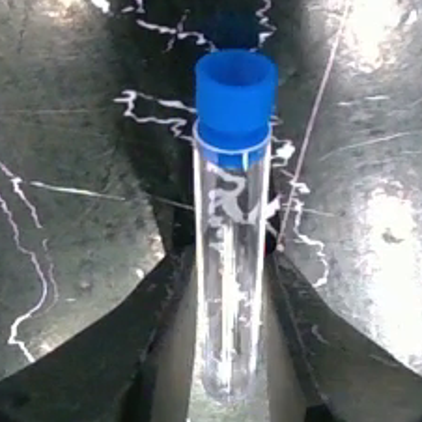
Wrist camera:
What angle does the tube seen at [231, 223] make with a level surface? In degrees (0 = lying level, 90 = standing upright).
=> 6 degrees.
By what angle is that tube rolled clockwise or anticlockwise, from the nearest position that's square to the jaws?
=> 0 degrees.
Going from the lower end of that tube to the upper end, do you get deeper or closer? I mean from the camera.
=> Closer.
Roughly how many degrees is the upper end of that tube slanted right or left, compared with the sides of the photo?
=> Right by 1 degree.
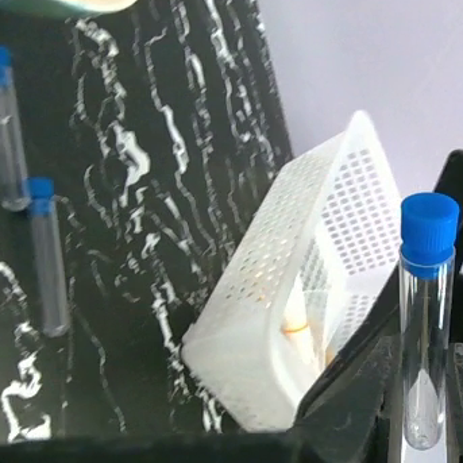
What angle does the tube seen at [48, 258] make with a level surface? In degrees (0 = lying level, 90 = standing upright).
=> 5 degrees.
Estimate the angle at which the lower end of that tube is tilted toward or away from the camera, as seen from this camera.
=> Toward by 1 degree.
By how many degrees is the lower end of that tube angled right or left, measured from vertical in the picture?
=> Right by 7 degrees.
